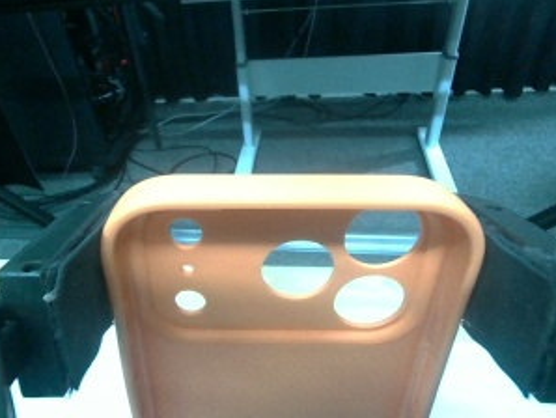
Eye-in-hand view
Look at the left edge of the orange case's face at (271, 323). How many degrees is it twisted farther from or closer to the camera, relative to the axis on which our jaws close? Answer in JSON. {"direction": "farther", "degrees": 2}
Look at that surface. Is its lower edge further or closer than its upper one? further
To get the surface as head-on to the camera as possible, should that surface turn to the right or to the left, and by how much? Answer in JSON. {"turn": "left", "degrees": 3}
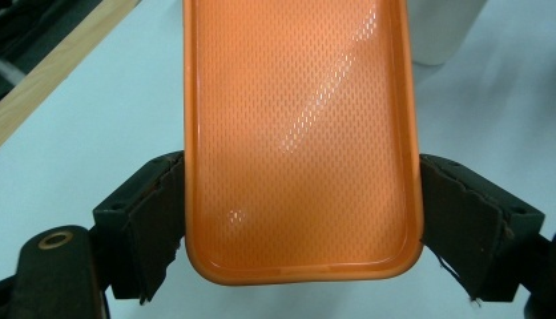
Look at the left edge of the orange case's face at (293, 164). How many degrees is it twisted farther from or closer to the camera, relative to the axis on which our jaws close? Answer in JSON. {"direction": "none", "degrees": 0}
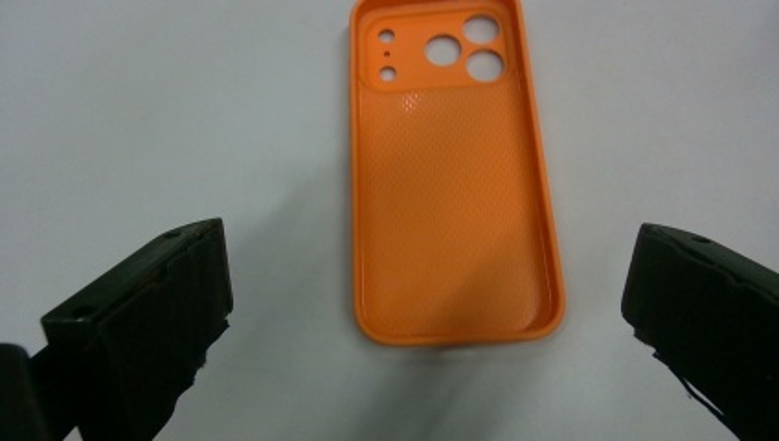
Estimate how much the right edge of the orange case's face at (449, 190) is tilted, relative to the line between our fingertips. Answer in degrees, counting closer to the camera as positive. 4
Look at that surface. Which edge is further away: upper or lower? upper
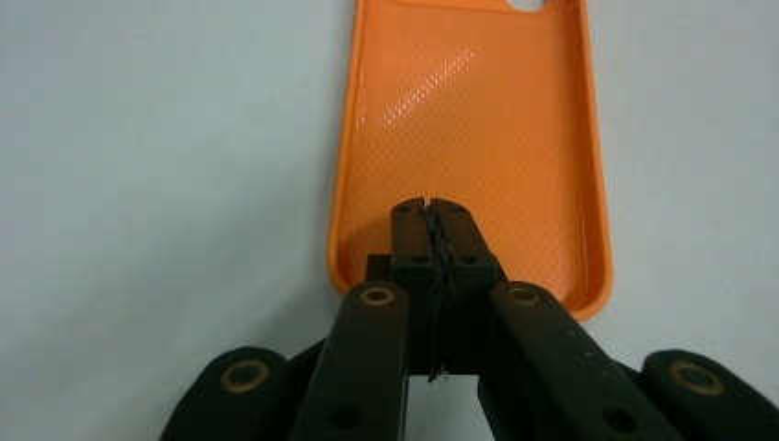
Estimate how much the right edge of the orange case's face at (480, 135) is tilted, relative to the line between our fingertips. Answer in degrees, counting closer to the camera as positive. -2
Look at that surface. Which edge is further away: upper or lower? upper
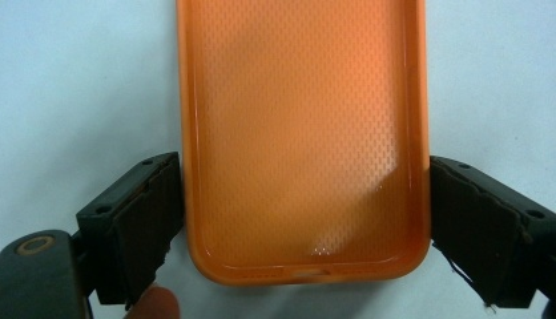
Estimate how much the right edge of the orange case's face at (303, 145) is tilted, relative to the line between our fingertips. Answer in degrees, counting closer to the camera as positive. 1
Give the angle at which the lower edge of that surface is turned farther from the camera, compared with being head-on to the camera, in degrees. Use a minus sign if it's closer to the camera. -3
